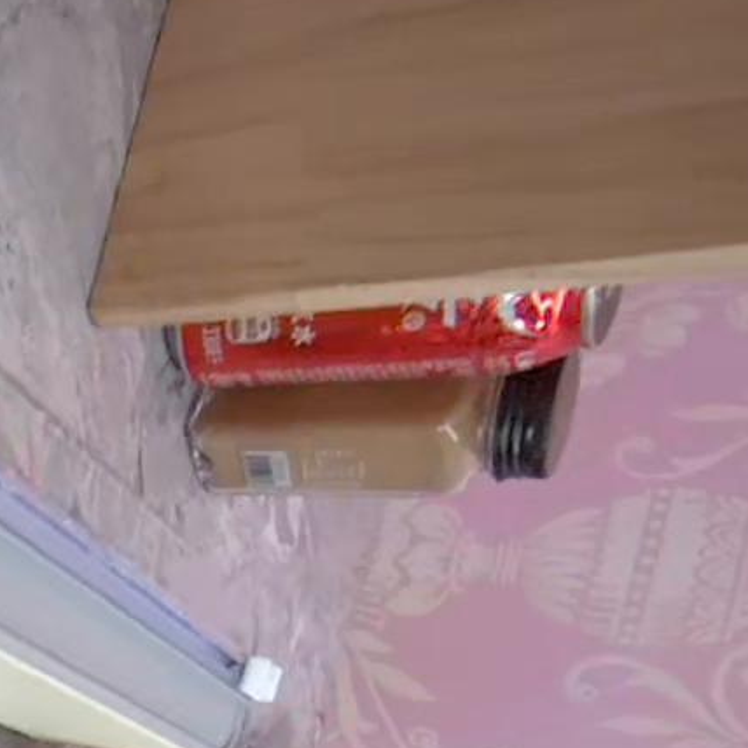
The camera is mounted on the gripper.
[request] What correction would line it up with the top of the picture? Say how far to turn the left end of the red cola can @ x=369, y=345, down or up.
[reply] turn it 4 degrees up
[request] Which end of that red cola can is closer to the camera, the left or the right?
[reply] right
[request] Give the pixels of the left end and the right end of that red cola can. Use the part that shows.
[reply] x=164, y=360 and x=613, y=327
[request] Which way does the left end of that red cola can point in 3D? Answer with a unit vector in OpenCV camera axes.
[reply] (-0.97, -0.04, 0.25)
